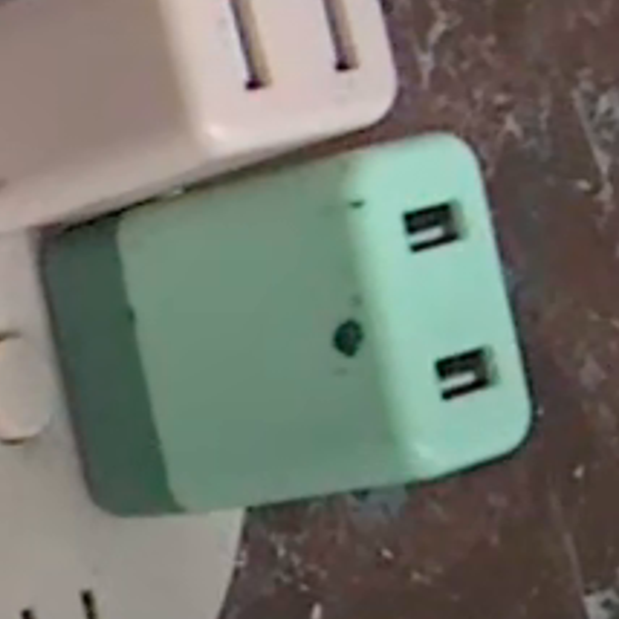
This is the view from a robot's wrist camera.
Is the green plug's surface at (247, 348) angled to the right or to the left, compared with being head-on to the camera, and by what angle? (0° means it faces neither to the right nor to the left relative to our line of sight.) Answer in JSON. {"direction": "left", "degrees": 31}
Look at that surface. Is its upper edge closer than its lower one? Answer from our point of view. yes
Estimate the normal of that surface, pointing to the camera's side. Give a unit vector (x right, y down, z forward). (-0.49, 0.20, -0.85)
